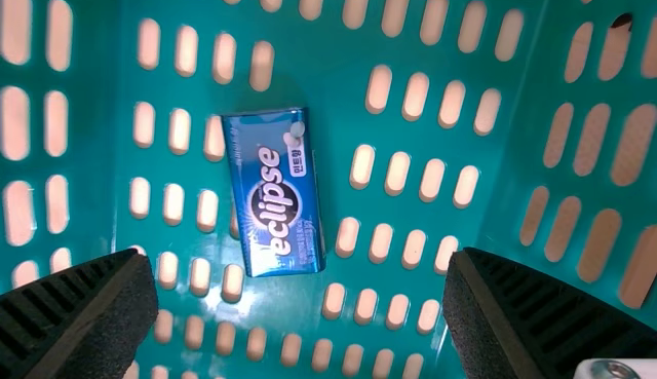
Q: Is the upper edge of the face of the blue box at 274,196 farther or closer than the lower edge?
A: Closer.
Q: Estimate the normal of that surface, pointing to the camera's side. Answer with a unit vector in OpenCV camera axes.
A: x=-0.01, y=0.21, z=-0.98
